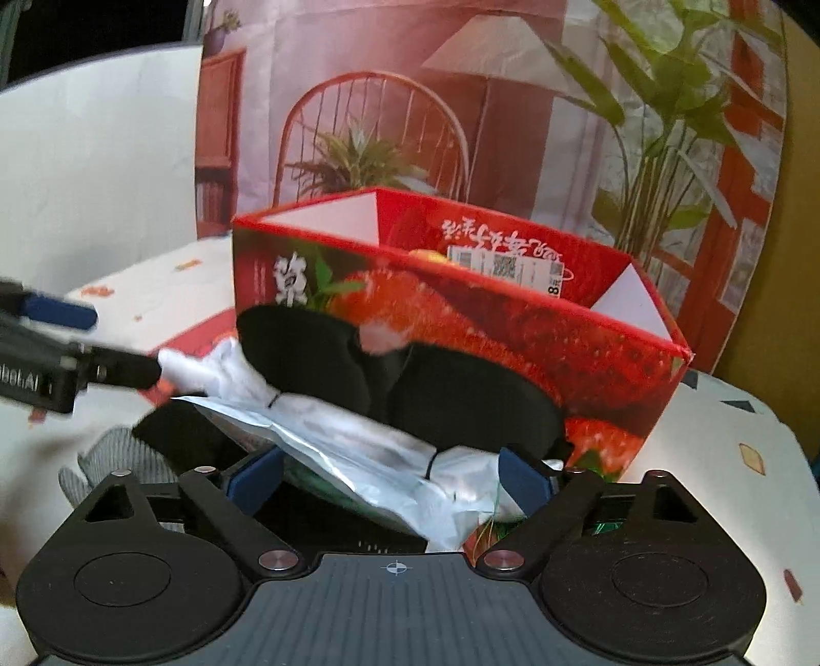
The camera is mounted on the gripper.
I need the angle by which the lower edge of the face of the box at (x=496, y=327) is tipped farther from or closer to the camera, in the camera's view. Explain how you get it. Normal (right, down, forward): [-0.39, 0.38, -0.84]
Result: Farther from the camera by 22 degrees.
